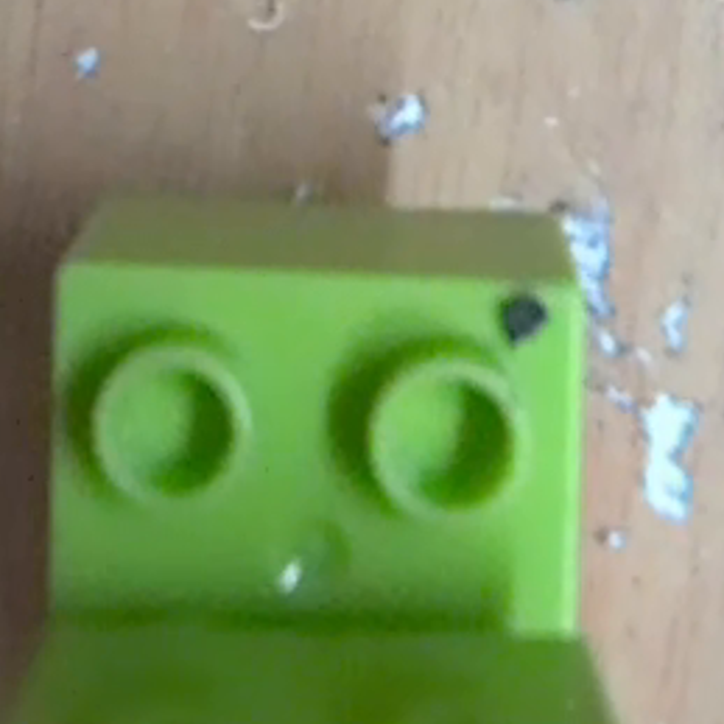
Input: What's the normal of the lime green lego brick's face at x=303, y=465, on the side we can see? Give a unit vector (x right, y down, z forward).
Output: x=0.05, y=0.19, z=-0.98
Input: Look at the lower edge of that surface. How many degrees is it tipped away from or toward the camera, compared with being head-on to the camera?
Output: away by 13°
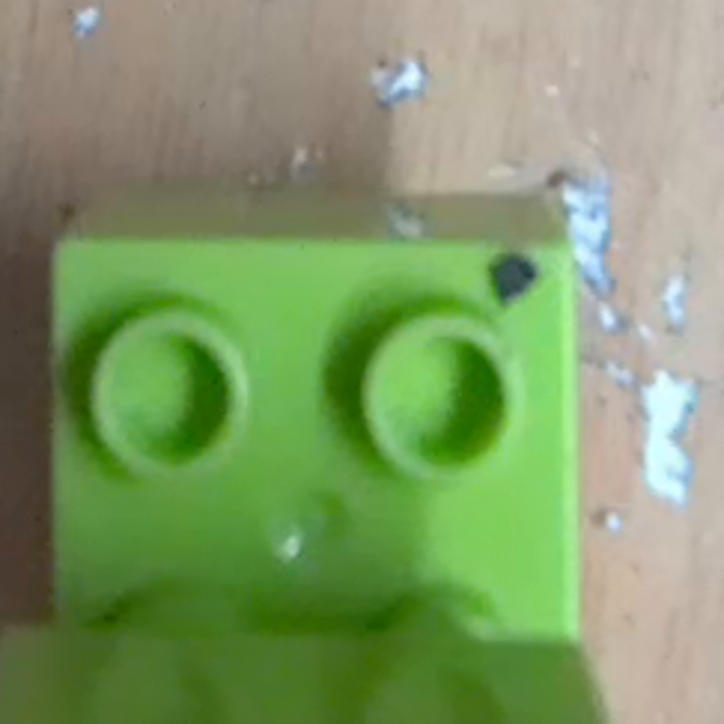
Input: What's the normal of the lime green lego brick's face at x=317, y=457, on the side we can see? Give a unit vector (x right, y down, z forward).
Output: x=0.02, y=0.30, z=-0.95
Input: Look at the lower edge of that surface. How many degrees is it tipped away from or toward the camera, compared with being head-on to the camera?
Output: away by 20°
